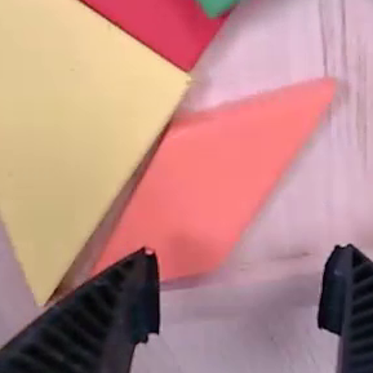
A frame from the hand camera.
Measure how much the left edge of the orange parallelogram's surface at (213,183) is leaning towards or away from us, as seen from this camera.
0 degrees
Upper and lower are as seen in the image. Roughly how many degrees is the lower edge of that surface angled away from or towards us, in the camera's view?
away by 26 degrees
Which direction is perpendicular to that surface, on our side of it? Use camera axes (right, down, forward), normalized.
x=-0.04, y=0.43, z=-0.90
